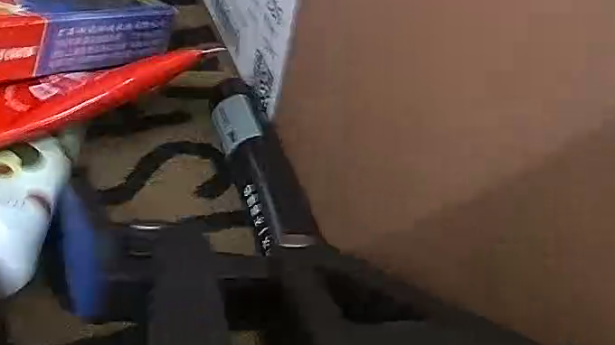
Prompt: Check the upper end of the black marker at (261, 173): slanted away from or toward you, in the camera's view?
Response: away from me

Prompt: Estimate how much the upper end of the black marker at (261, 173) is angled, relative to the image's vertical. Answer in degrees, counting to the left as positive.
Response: 23

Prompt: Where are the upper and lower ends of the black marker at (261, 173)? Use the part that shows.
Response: (225, 93) and (295, 253)

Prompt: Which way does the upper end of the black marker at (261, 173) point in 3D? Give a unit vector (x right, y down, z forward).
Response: x=-0.37, y=-0.71, z=0.60

